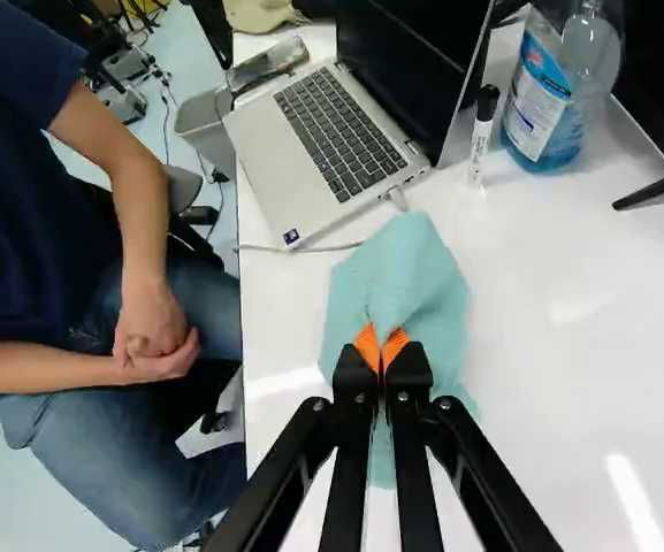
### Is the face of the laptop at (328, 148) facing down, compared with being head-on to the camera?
no

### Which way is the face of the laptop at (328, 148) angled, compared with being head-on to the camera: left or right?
left

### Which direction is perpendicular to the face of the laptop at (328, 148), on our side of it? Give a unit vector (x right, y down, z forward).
(-0.32, -0.38, -0.87)

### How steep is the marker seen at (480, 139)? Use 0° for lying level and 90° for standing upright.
89 degrees

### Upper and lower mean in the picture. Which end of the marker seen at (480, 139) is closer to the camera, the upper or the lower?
upper

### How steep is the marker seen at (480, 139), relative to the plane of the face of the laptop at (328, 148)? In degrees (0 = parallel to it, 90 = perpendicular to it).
88 degrees

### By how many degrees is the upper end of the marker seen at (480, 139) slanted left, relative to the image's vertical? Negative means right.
-10

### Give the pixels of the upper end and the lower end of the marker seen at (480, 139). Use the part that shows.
(490, 85) and (471, 186)

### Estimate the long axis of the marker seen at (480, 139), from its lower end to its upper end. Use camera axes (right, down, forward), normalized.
(-0.33, -0.40, -0.85)

